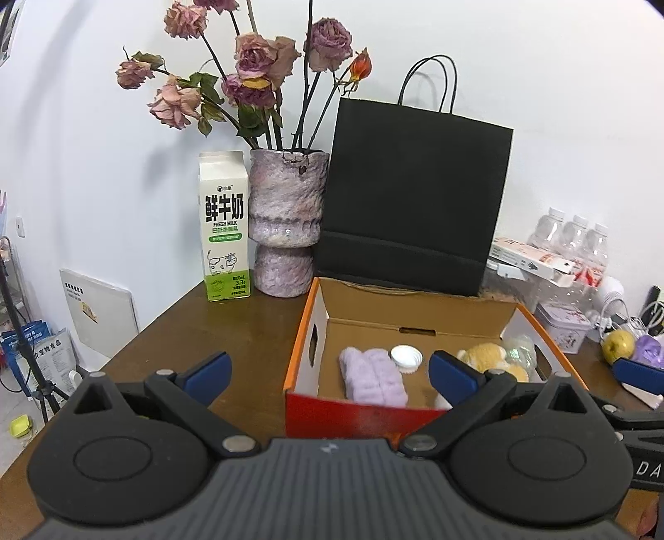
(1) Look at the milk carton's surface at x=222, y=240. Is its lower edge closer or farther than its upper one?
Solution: Farther.
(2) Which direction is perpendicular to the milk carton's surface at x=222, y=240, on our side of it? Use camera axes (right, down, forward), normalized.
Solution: (0.44, 0.38, -0.81)
